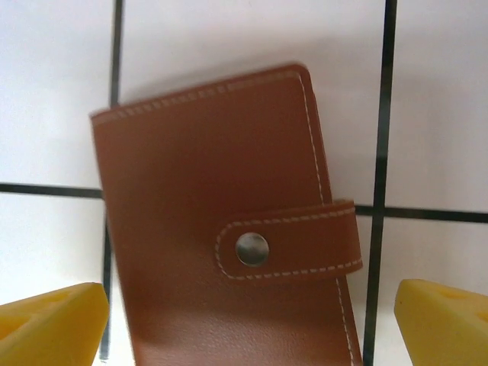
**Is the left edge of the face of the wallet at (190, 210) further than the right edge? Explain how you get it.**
Normal (right, down, forward): x=-0.13, y=0.06, z=-0.99
Result: yes

